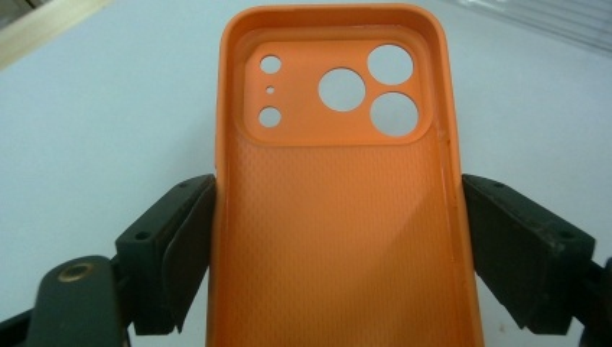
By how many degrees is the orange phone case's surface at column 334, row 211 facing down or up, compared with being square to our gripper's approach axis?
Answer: 30 deg up
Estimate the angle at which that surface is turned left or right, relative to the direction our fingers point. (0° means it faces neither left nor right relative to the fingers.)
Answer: 1 deg left
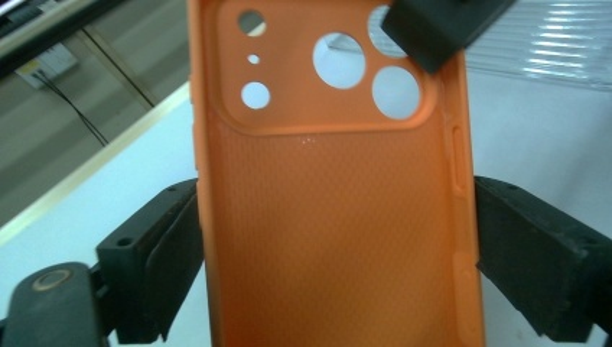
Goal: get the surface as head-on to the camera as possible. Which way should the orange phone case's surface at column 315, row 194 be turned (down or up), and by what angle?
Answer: turn it 2 deg down
